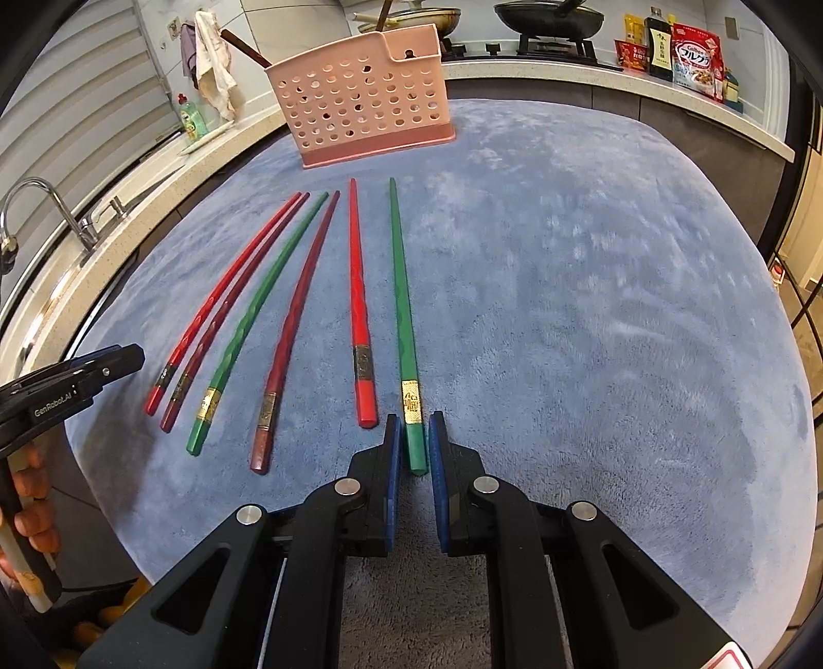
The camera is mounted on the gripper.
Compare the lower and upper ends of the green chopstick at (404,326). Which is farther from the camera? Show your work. Ends: upper (392,177); lower (418,475)
Axis, lower to upper (right, down, forward): [-0.08, -0.78, 0.62]
Result: Upper.
